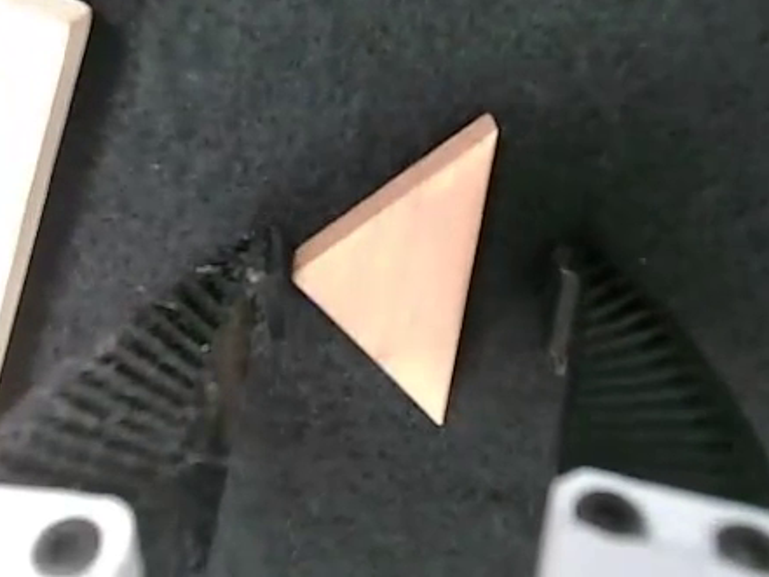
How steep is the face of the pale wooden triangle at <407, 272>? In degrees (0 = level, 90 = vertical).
2°
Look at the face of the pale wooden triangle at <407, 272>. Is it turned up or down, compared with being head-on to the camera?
down
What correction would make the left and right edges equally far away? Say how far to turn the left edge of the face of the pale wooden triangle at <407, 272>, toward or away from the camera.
turn it 7° away from the camera
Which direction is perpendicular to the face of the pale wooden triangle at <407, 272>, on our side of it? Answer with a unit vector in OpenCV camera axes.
(0.07, 0.59, -0.80)
